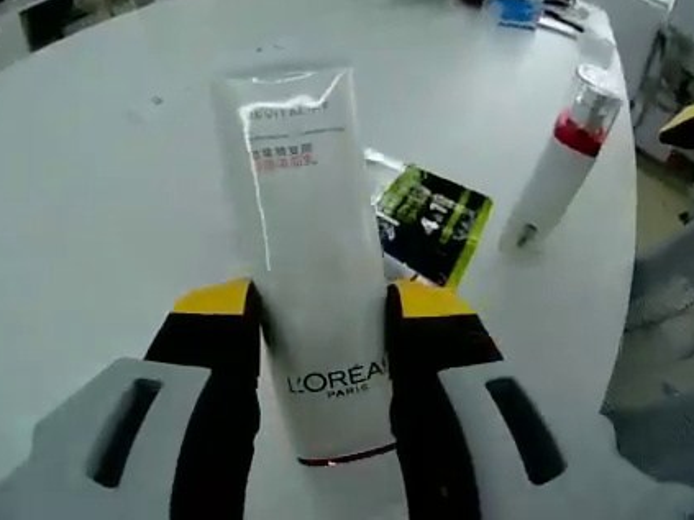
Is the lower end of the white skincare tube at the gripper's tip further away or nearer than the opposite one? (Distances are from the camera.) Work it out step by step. Ends: lower (x=346, y=461); upper (x=291, y=66)
Axis, upper to lower (right, down, forward): (0.13, 0.97, 0.19)
Result: further away
